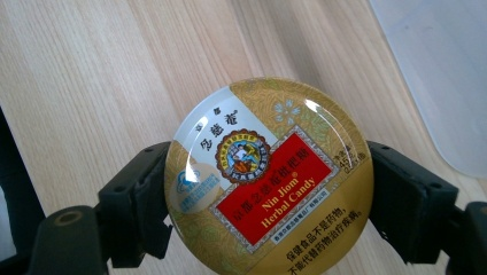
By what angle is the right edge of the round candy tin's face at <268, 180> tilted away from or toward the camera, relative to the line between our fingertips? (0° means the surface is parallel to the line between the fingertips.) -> 1° toward
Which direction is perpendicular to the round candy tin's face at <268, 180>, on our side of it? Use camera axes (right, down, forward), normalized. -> x=-0.01, y=0.02, z=-1.00
